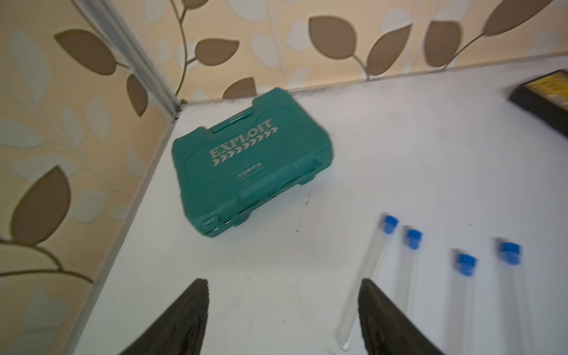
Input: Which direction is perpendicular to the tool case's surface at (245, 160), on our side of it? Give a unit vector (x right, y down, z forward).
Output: (-0.16, -0.54, -0.82)
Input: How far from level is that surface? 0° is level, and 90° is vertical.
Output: 0 degrees.
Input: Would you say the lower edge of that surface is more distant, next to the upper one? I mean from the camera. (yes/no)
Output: No.
